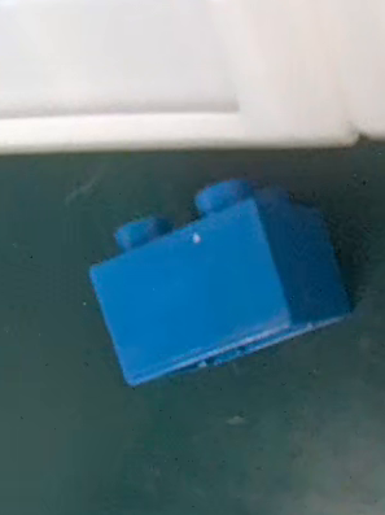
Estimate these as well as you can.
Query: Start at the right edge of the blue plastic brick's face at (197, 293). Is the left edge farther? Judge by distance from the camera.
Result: Yes.
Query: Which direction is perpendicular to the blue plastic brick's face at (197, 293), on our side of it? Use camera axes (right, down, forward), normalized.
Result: [-0.45, -0.03, -0.89]
